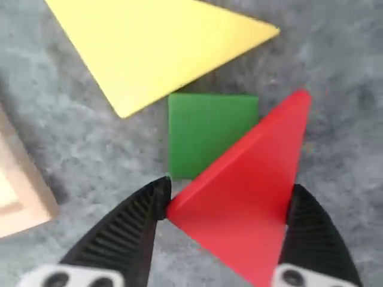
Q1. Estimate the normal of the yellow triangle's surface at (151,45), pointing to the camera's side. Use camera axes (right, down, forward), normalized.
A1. x=-0.07, y=0.28, z=-0.96

